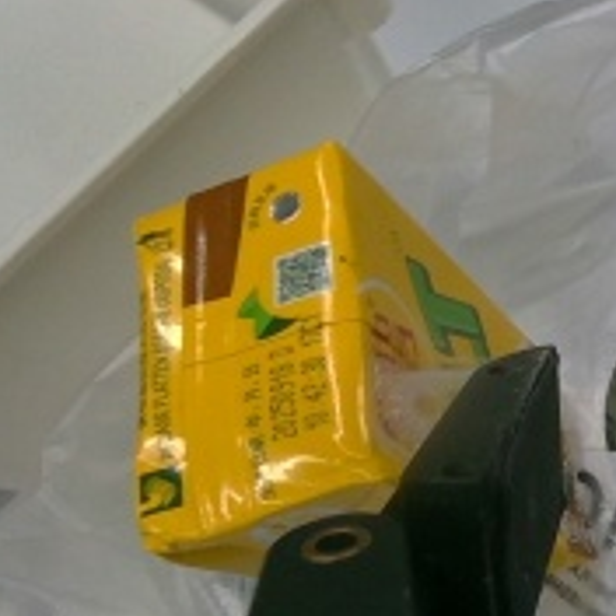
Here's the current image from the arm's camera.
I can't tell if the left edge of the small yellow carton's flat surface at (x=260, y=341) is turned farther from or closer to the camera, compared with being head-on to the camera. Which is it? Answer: farther from the camera
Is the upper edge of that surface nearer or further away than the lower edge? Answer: further away
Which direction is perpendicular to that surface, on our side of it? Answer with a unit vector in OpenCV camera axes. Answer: (-0.55, -0.42, -0.72)
